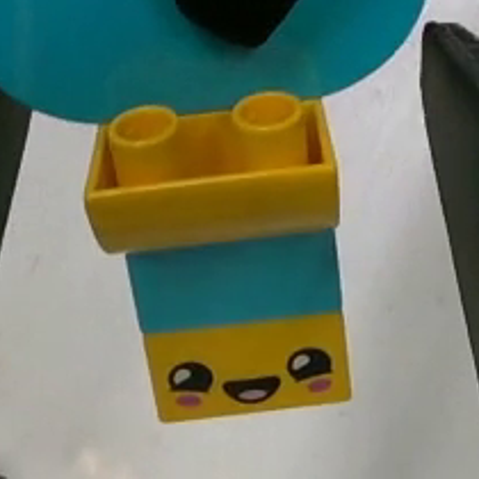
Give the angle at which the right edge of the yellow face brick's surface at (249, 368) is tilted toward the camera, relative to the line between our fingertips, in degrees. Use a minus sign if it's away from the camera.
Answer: -1
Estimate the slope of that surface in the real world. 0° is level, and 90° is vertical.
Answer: 46°.
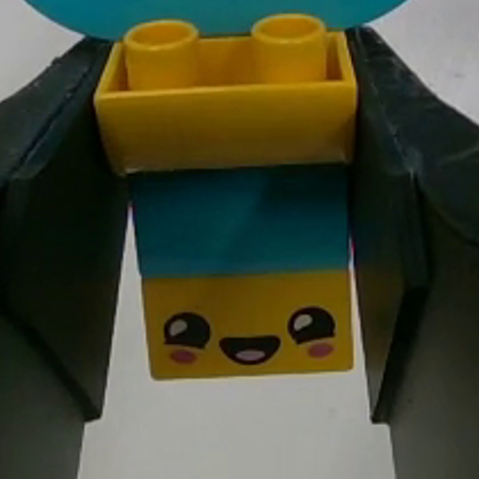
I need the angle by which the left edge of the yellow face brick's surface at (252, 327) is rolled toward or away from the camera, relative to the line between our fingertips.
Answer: Away by 1°.
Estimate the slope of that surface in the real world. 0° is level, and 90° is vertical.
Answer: 42°.
